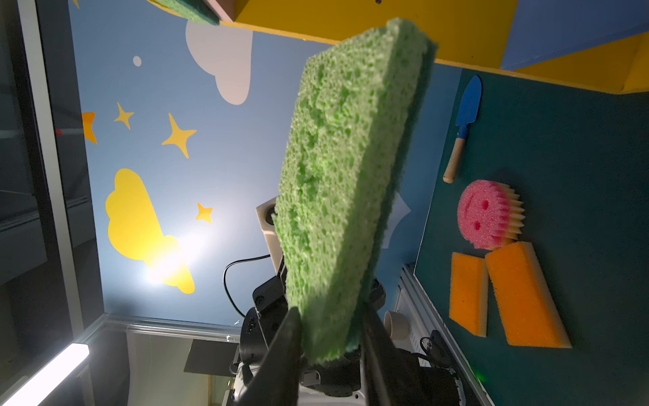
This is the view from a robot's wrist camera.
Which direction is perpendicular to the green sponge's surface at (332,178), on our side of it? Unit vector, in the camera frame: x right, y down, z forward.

x=-0.86, y=-0.10, z=-0.51

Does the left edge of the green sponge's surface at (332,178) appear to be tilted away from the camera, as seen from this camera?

yes

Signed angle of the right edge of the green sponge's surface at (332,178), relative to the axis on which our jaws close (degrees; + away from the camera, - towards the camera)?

-59

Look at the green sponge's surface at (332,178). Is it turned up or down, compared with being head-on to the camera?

up

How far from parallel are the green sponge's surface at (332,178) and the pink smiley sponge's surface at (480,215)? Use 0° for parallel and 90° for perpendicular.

26 deg

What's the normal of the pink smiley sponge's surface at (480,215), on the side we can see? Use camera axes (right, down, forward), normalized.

x=-0.99, y=-0.10, z=-0.07

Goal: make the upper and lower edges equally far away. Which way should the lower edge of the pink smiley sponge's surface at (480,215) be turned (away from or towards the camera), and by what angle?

turn it 6 deg away from the camera

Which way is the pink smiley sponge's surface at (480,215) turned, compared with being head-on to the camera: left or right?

left

